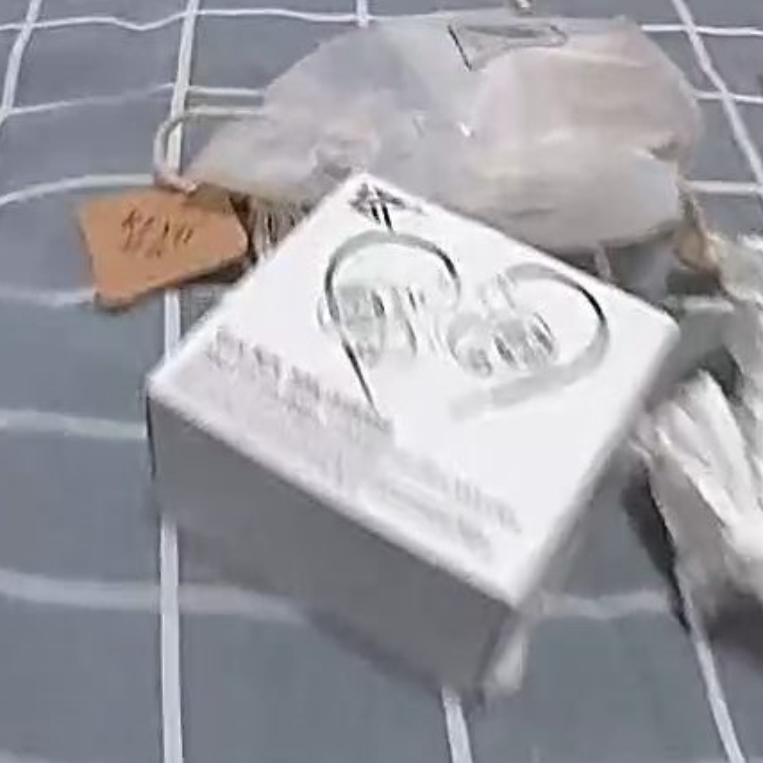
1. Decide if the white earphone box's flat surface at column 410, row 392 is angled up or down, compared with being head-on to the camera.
Up
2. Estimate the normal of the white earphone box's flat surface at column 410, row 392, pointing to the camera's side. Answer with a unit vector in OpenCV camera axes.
(0.11, -0.61, -0.78)
